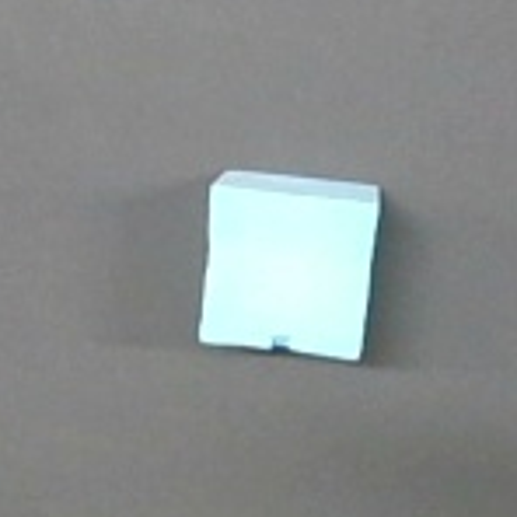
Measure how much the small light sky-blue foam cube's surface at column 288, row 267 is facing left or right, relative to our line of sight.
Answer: 5° left.
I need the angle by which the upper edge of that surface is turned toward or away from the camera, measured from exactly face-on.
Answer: 12° toward.
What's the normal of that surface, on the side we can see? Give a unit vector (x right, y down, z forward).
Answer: [-0.11, 0.20, -0.97]
